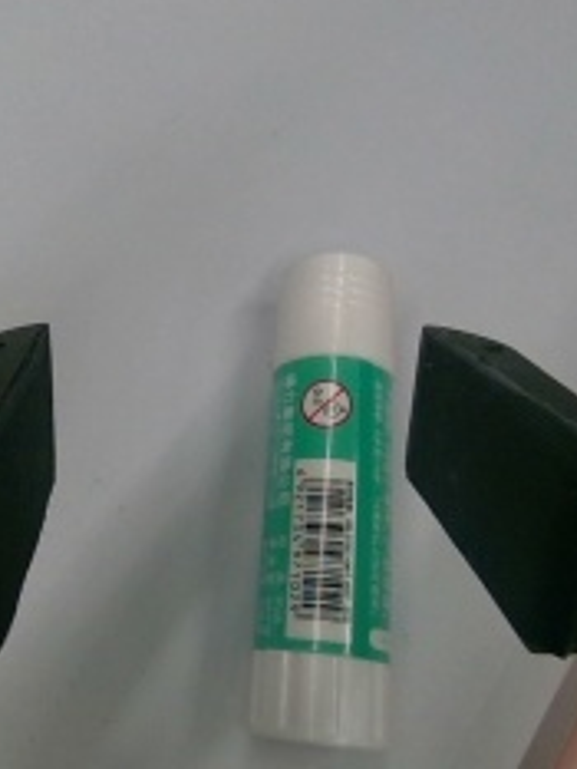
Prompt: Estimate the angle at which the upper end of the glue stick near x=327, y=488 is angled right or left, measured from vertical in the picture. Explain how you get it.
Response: Ends: upper x=336, y=255; lower x=317, y=743
Result: 2° right.

